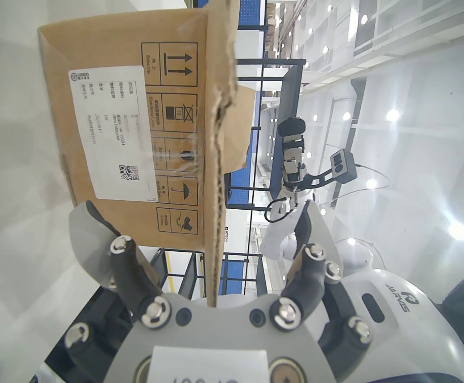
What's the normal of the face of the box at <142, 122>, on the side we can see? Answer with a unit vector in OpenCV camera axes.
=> (0.00, 0.39, -0.92)
